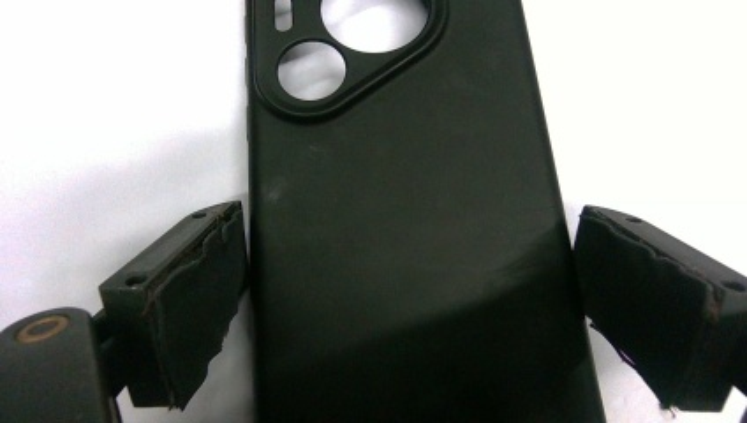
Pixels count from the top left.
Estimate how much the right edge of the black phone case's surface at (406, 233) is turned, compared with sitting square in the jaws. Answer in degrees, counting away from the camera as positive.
-2
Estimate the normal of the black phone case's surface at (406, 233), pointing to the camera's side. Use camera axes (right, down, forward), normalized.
[-0.03, -0.16, -0.99]
